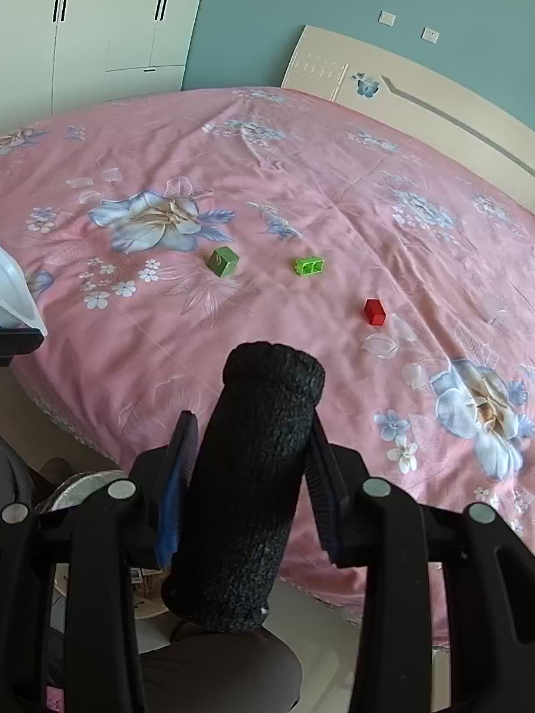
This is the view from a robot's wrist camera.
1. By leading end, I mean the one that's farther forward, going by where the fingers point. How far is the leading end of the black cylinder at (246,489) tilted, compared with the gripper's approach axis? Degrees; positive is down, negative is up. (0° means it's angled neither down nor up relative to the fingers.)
-49
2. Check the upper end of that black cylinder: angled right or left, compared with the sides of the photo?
right
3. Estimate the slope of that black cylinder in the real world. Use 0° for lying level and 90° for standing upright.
18°
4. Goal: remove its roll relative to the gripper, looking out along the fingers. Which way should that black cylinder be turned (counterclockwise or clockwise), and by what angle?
turn it counterclockwise by 17°
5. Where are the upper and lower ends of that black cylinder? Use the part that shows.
(279,344) and (210,629)
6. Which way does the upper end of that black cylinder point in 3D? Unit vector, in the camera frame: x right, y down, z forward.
x=0.20, y=-0.90, z=0.39
